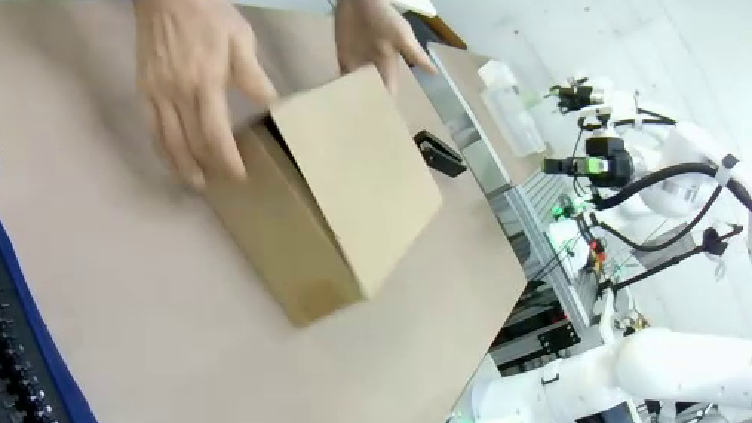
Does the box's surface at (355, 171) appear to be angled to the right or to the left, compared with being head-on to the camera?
To the right

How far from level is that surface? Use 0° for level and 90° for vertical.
13°

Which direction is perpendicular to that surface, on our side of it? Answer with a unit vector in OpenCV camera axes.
(0.81, -0.24, -0.53)

